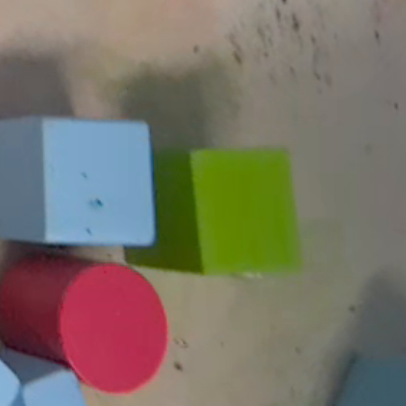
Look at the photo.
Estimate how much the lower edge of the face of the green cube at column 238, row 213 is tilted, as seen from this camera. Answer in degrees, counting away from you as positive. -2
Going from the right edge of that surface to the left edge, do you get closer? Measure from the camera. Yes.
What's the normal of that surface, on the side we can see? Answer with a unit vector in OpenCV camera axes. x=0.63, y=-0.03, z=-0.78
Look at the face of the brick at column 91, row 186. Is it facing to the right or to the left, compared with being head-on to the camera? Right.
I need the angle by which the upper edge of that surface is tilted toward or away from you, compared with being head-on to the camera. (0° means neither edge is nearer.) Away by 2 degrees.
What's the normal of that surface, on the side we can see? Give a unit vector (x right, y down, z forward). x=0.65, y=-0.03, z=-0.76
